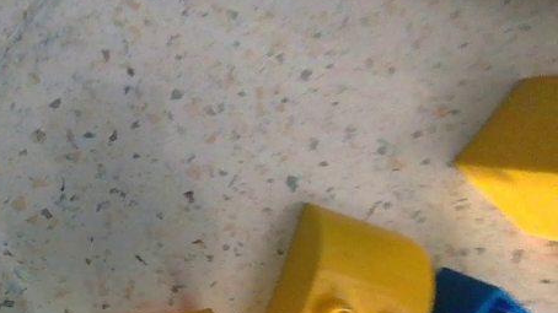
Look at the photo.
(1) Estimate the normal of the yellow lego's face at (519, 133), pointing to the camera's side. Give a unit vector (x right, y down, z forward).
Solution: [-0.72, -0.63, -0.30]
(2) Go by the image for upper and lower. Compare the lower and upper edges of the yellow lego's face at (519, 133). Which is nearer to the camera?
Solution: The lower edge
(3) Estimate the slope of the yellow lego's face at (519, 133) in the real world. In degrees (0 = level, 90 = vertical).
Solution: 90 degrees
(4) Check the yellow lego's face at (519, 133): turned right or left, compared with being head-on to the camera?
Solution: Left
